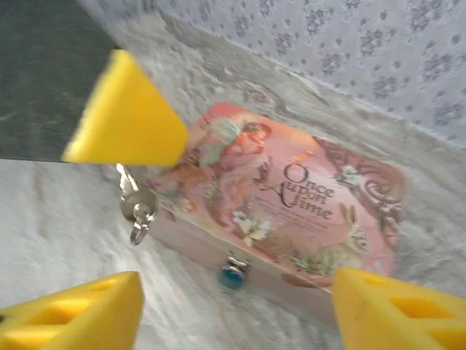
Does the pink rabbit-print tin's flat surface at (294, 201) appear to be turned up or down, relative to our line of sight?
up
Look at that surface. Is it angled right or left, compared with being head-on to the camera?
right
